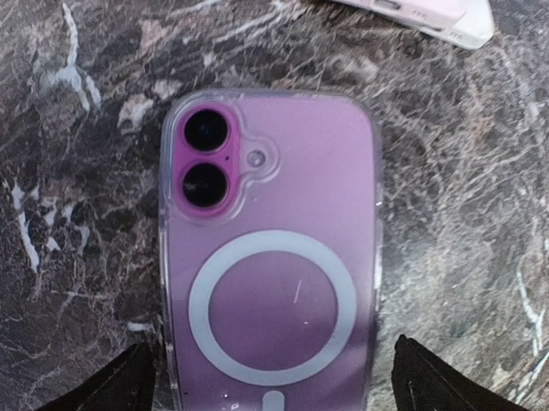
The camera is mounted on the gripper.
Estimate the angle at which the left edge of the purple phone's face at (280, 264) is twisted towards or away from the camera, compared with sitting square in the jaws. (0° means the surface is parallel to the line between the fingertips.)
Towards the camera by 5°.
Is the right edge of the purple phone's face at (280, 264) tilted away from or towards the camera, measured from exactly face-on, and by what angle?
Away from the camera by 7°.
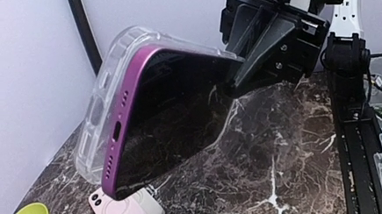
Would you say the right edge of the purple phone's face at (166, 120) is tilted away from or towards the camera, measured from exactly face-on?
Away from the camera.
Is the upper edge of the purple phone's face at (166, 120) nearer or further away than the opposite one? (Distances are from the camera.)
Nearer.
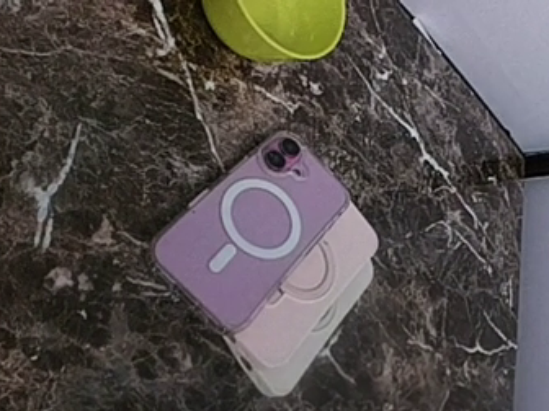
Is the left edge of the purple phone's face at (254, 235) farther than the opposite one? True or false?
False.
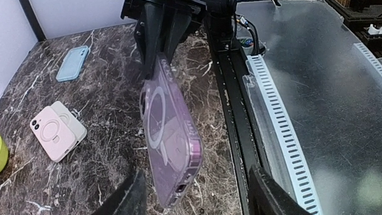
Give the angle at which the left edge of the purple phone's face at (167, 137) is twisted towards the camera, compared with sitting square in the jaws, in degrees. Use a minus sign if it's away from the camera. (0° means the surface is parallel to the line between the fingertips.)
-62
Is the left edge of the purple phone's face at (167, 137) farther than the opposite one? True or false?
True.
